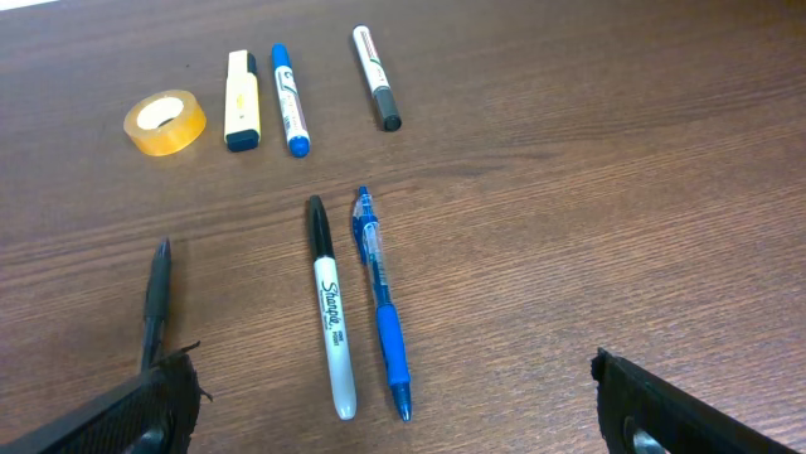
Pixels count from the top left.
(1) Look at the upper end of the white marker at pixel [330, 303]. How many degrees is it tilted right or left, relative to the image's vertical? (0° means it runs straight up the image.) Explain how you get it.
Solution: Ends: upper [313, 196]; lower [349, 419]
Result: left by 9°
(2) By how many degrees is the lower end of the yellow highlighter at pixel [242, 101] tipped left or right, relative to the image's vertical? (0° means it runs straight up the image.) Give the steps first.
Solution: Ends: lower [242, 151]; upper [241, 49]
Result: right by 1°
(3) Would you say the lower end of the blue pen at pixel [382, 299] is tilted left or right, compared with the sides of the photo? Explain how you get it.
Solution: Ends: lower [409, 420]; upper [358, 187]
Result: right
